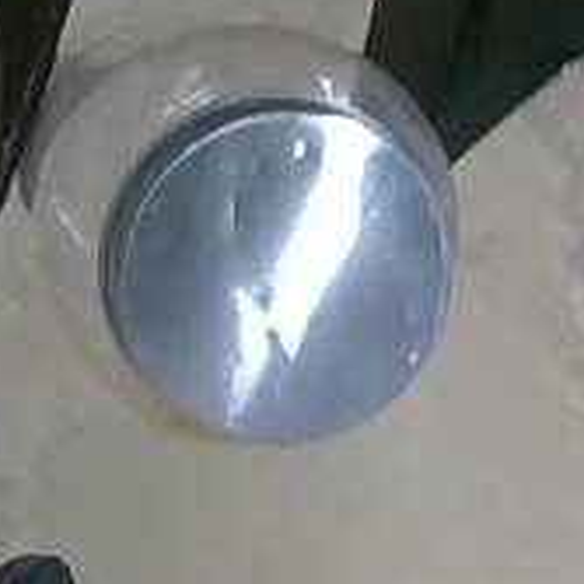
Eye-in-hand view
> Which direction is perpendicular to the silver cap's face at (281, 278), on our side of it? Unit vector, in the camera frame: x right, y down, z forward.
[0.23, 0.25, -0.94]
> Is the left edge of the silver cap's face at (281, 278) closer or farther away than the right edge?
Closer.
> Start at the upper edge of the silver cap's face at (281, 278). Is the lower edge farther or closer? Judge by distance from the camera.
Farther.
